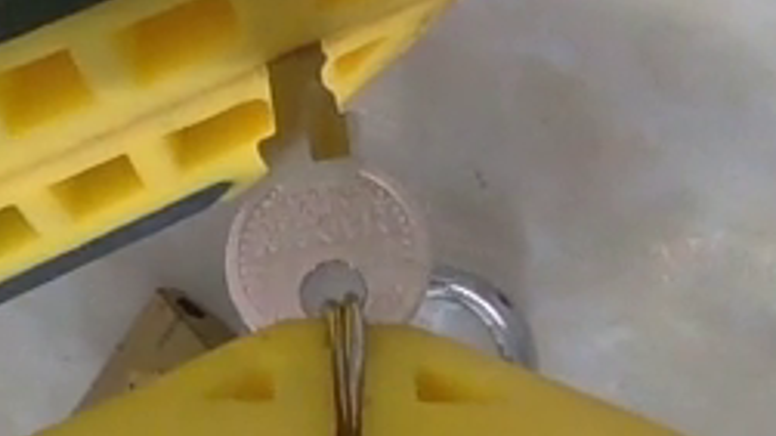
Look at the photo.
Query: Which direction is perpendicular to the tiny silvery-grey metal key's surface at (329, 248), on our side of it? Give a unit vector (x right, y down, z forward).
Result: (-0.03, -0.11, -0.99)
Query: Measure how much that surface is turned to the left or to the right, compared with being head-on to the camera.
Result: 4° to the left
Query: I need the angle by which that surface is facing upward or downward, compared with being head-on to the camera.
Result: 5° upward
